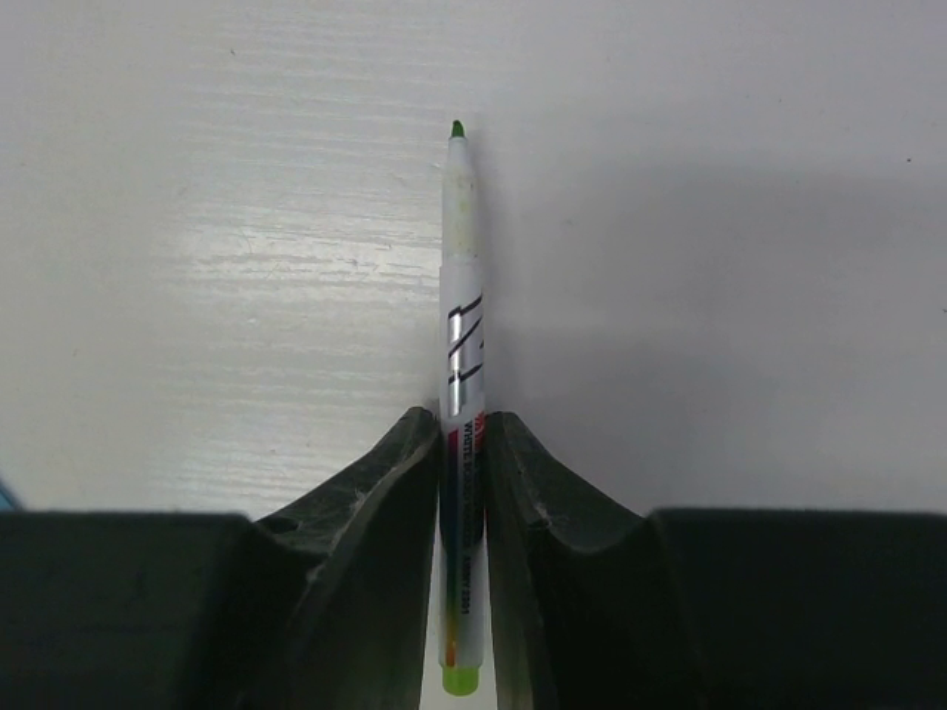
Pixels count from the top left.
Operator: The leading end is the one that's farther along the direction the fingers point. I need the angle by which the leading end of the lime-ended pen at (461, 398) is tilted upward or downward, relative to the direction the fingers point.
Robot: 37 degrees upward
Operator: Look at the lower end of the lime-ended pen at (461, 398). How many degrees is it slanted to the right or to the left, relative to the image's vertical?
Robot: 0 degrees
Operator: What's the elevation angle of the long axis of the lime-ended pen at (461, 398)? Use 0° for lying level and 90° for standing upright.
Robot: 11 degrees
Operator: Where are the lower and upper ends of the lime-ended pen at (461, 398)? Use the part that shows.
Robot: (463, 694) and (459, 122)
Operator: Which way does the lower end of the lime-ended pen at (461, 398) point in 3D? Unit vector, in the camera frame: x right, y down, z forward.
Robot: x=0.01, y=1.00, z=-0.05
